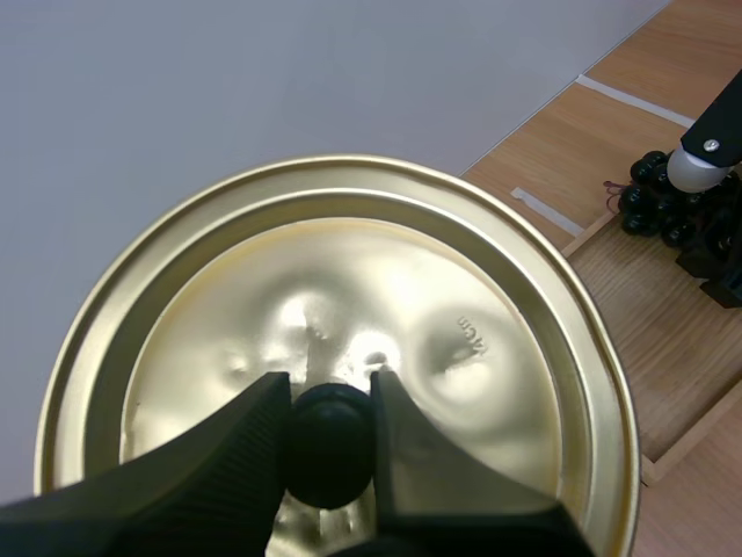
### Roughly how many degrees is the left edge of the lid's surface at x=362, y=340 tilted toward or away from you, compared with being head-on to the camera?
4 degrees away.

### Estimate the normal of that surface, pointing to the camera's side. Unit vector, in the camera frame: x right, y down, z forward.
x=-0.05, y=-0.15, z=-0.99

